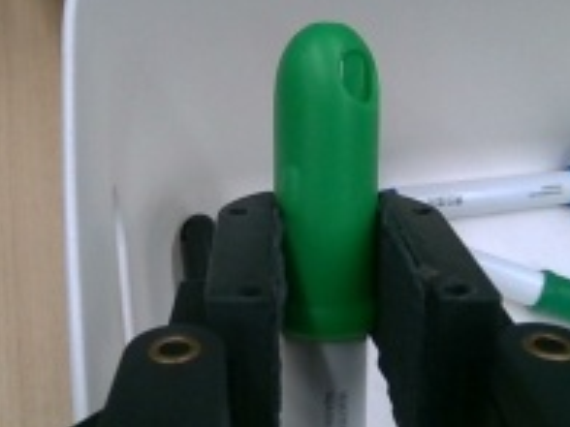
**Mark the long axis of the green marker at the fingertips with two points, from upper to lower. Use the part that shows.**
(325, 24) and (330, 338)

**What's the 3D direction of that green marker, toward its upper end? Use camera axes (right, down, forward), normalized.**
(-0.02, -1.00, -0.05)

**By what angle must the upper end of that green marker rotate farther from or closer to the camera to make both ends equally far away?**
0°

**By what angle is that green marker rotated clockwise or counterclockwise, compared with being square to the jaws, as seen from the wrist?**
1° CCW

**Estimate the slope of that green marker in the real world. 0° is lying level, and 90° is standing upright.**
27°

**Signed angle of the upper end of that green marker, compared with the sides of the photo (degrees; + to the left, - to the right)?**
1

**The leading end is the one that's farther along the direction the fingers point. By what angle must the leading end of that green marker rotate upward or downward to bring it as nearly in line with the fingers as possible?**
turn it 74° down

